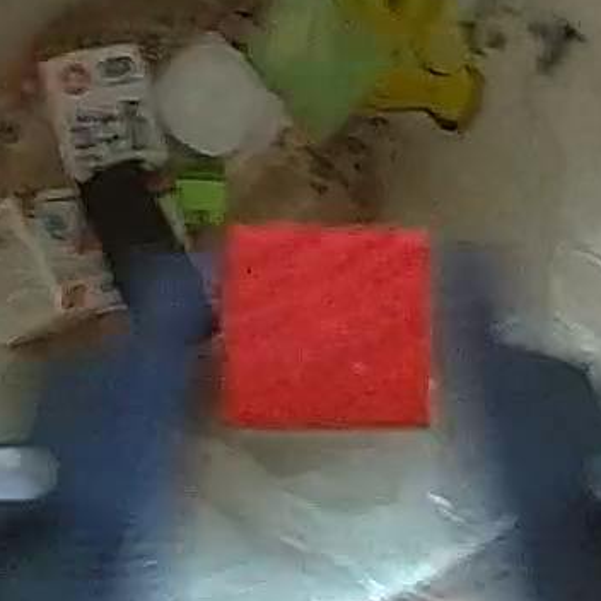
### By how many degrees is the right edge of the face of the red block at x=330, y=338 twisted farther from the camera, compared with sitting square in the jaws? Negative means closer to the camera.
5

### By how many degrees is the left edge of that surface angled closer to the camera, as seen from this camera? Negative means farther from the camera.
5

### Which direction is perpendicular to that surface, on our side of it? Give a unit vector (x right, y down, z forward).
[0.07, -0.02, -1.00]

